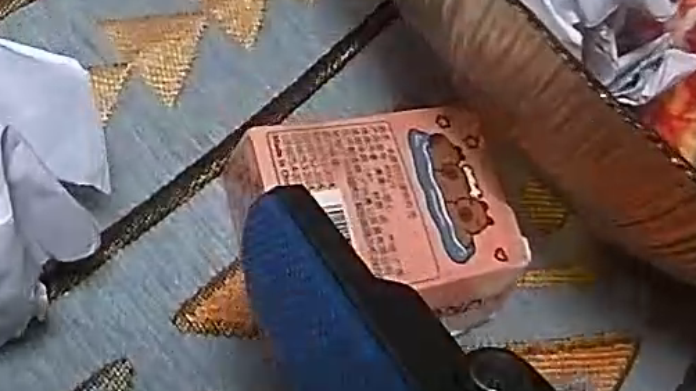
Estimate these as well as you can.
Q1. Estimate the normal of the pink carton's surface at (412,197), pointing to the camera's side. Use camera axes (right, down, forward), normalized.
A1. x=0.39, y=-0.47, z=-0.79

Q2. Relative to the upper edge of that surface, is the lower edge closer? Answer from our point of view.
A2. yep

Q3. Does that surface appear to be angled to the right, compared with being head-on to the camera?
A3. yep

